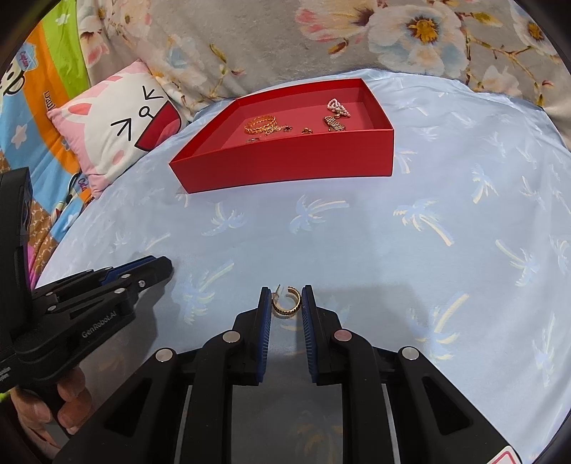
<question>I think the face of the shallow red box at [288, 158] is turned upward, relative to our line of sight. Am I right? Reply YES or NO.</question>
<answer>NO</answer>
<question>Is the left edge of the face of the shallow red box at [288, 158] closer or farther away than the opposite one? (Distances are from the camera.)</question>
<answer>Farther away.</answer>
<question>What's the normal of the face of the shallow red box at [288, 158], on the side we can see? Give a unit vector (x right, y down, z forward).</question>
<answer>[-0.17, 0.77, -0.61]</answer>
